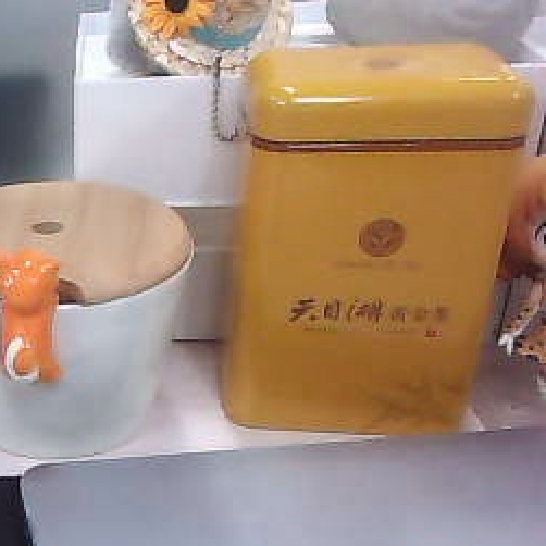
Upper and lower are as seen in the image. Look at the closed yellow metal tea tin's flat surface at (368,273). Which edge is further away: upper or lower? lower
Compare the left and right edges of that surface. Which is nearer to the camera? left
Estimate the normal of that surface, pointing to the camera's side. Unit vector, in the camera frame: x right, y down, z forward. [0.09, 0.43, -0.90]
